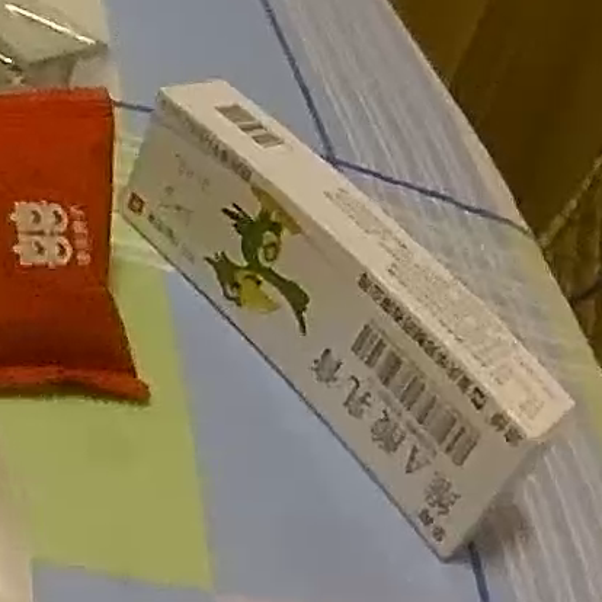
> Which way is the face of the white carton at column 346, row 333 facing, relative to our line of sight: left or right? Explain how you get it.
Normal (right, down, forward): [-0.55, 0.18, -0.81]
Result: Left
